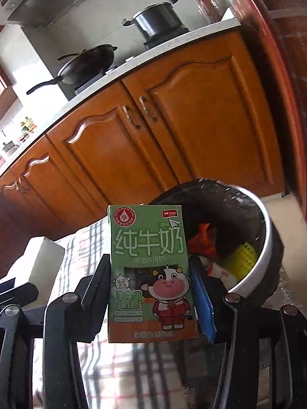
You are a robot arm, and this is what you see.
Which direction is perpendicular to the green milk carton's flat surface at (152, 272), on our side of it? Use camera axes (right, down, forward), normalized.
x=0.10, y=-0.47, z=-0.88
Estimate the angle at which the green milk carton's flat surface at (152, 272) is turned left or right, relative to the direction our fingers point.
6° right.
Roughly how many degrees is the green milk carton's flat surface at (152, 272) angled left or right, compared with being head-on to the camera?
6° right.
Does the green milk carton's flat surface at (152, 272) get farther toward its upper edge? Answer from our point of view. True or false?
True.
